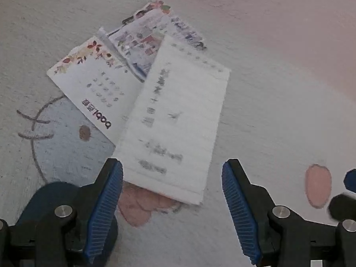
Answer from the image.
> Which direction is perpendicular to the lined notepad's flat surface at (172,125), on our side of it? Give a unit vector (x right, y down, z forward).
(0.42, -0.21, -0.88)
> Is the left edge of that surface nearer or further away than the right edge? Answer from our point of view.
Nearer.
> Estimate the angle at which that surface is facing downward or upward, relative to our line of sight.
Up by 15 degrees.
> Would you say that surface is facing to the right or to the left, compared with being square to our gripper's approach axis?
Right.
